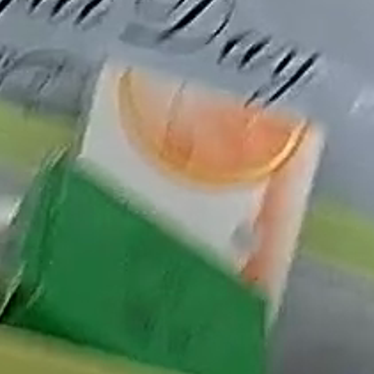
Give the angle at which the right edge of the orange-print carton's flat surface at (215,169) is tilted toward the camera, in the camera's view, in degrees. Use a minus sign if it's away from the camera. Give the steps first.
Normal (right, down, forward): [0.21, -0.01, -0.98]
Result: -13
